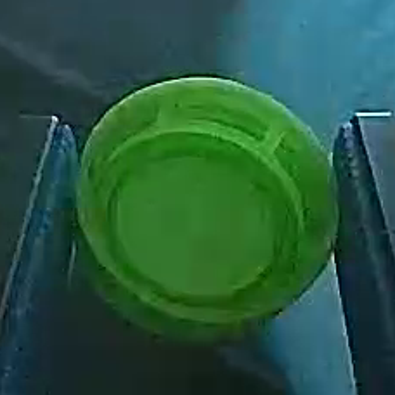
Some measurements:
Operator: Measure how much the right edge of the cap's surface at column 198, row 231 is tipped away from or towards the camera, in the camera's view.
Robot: 3° away from the camera.
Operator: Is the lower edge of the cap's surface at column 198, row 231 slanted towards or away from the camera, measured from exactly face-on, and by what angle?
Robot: 5° towards the camera.
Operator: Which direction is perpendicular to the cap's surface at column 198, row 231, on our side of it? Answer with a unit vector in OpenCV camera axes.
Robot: (0.06, -0.11, -0.99)
